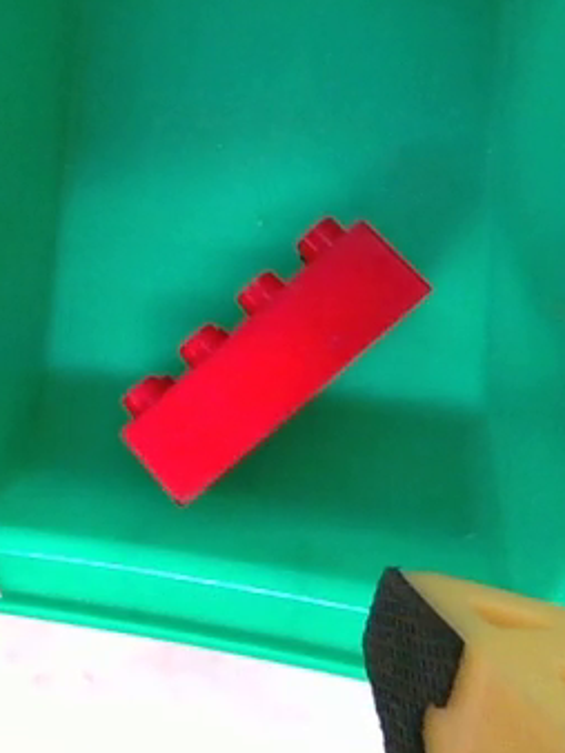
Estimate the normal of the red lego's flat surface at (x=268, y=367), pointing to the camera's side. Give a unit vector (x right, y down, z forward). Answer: (-0.03, 0.00, -1.00)
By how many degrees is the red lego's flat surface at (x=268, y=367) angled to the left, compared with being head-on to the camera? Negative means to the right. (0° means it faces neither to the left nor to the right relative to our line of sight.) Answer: 3
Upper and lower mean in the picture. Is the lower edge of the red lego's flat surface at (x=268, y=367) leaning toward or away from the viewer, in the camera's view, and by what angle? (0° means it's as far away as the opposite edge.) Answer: 1° toward the viewer
